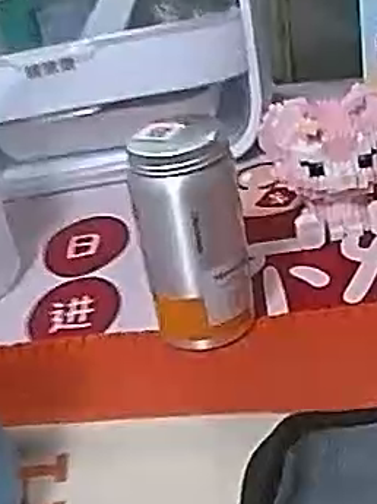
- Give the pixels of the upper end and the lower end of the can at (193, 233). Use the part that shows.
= (172, 119) and (215, 347)
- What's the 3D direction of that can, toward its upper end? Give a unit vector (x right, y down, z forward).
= x=-0.17, y=-0.86, z=-0.47
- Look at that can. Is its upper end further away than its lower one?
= No.
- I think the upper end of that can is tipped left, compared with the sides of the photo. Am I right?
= Yes.
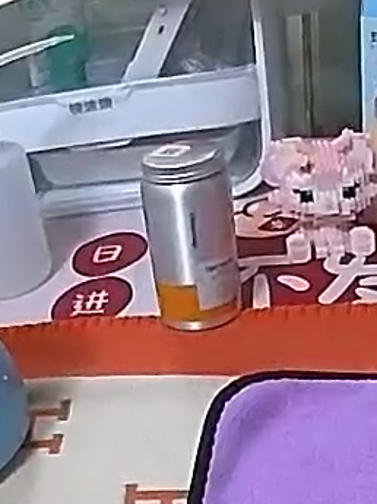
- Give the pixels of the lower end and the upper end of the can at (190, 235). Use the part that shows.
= (203, 329) and (177, 141)
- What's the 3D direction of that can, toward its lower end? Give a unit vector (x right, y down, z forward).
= x=0.14, y=0.91, z=0.38
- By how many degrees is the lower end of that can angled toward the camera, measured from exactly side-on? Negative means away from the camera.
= -22
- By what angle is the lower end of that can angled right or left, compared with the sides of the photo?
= 8° right.
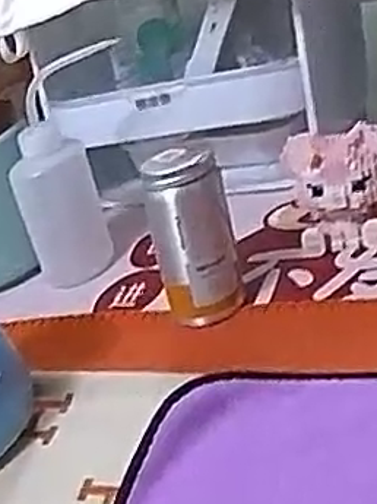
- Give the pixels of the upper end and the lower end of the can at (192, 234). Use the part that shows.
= (175, 146) and (211, 323)
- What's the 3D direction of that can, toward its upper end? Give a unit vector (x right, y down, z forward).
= x=-0.23, y=-0.90, z=-0.37
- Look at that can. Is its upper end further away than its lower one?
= No.
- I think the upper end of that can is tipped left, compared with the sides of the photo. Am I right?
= Yes.
